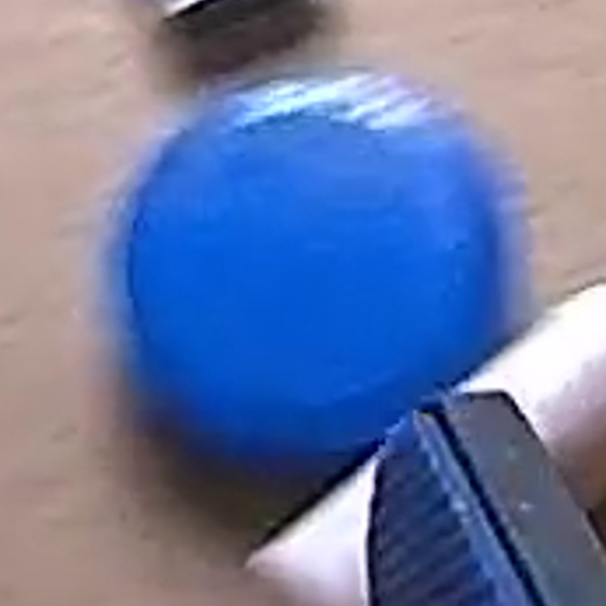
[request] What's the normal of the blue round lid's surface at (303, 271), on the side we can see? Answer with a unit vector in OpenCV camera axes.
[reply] x=-0.11, y=-0.33, z=-0.94
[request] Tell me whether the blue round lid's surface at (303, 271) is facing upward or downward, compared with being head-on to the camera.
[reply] up
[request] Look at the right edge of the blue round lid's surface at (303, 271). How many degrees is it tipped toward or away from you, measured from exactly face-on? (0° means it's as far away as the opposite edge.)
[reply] 7 degrees toward
